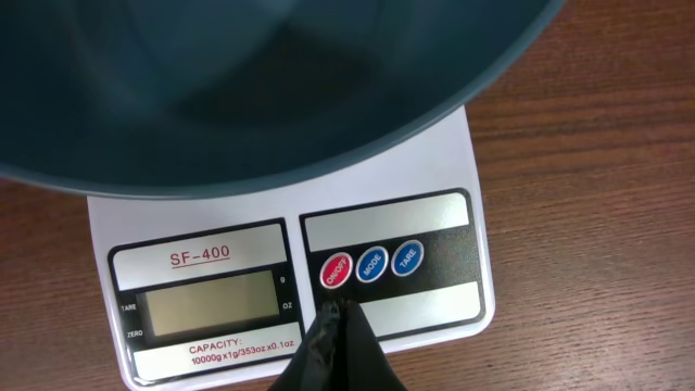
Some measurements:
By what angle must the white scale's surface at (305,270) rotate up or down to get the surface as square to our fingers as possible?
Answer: turn it 24° down
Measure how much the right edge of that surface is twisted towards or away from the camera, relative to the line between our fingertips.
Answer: 4° away from the camera
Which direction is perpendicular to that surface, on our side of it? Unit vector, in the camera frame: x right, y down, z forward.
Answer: x=0.07, y=0.04, z=-1.00
